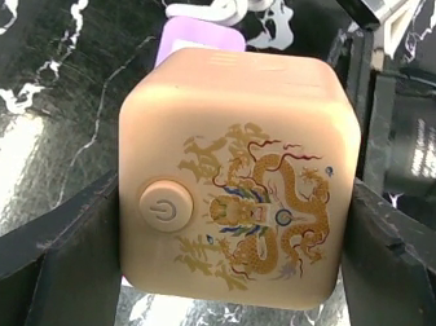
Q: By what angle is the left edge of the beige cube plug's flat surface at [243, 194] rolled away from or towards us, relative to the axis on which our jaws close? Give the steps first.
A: Normal (right, down, forward): (-0.04, 0.34, -0.94)
Line between the fingertips: (1.00, 0.01, -0.04)
Result: 0°
